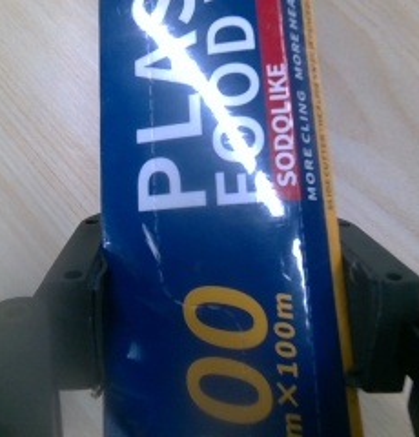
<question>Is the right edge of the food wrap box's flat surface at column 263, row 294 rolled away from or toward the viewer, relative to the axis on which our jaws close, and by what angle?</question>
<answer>11 degrees toward the viewer</answer>
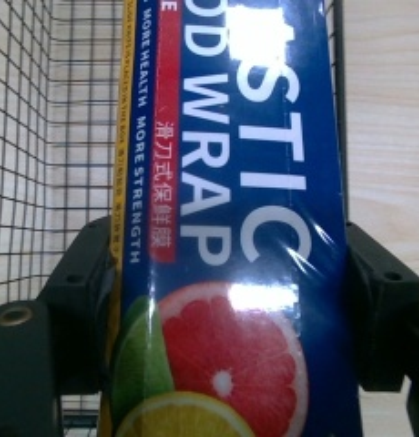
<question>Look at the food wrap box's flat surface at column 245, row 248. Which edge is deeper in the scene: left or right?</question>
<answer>the right edge</answer>
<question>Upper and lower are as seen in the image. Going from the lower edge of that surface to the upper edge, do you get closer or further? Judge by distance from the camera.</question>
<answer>further</answer>
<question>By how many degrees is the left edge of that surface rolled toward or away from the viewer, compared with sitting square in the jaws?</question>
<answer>4 degrees toward the viewer</answer>
